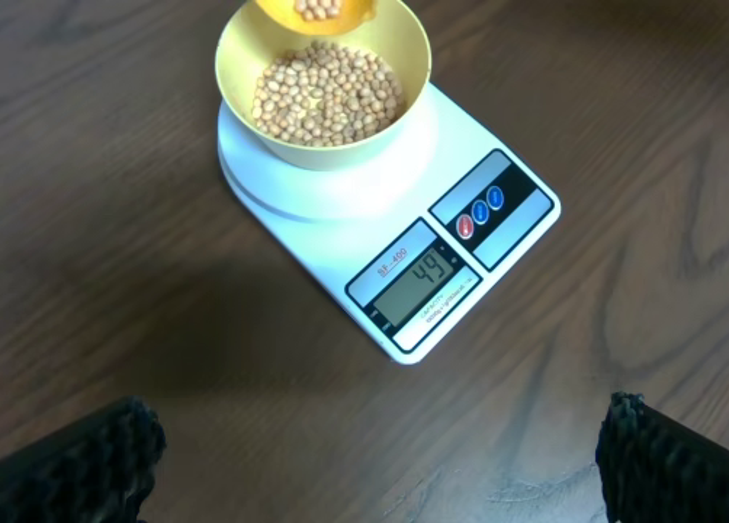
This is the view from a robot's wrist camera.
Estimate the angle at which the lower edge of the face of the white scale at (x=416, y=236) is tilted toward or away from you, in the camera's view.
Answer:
18° toward me
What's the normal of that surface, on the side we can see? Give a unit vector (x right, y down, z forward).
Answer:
[0.06, -0.26, -0.97]
